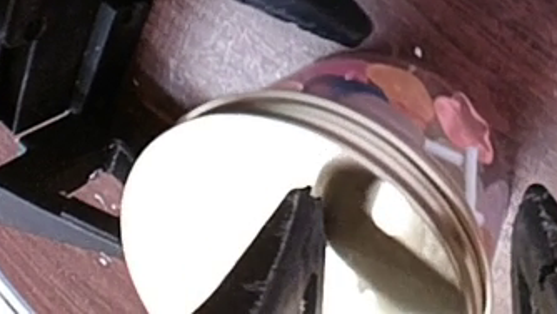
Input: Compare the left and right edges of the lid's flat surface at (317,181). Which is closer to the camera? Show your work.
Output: Normal (right, down, forward): x=-0.48, y=0.34, z=-0.81
Result: Right.
